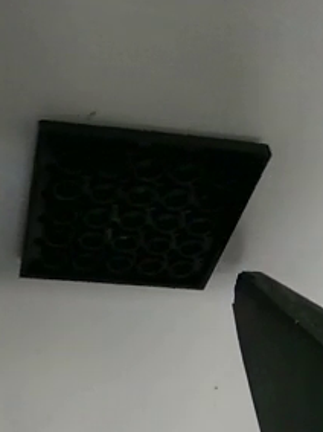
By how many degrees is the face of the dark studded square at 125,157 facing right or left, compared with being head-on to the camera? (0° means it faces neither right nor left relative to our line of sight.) Right by 6 degrees.
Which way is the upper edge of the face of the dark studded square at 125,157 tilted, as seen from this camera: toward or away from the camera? Toward.
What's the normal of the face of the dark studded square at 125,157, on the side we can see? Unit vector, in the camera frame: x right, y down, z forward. [0.11, 0.73, -0.68]
